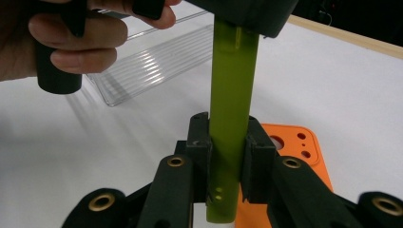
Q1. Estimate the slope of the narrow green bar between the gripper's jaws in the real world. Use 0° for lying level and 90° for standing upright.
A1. 61°

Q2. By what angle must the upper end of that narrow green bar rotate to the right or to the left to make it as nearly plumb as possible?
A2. turn it 1° left

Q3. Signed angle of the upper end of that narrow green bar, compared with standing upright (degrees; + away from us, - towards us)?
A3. 29

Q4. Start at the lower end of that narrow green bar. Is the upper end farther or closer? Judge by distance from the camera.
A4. closer

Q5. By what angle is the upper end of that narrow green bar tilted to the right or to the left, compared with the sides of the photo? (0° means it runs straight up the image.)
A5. 6° right

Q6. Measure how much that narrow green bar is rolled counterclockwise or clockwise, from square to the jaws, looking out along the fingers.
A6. 3° CW

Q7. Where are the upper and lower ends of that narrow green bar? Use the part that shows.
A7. (239, 17) and (219, 223)

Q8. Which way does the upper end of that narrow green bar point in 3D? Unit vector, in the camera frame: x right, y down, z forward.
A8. (0.05, -0.95, -0.30)

